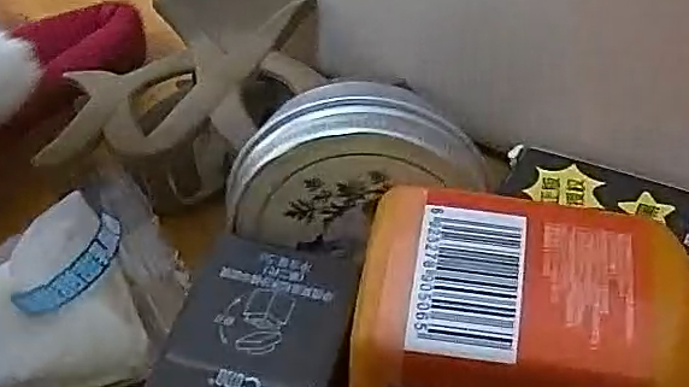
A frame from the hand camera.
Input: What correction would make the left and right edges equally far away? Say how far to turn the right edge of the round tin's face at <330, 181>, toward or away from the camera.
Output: turn it toward the camera by 6°
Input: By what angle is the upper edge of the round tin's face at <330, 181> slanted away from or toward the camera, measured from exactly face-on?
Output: toward by 28°
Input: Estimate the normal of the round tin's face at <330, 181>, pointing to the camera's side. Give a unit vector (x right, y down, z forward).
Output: (0.10, 0.47, -0.88)
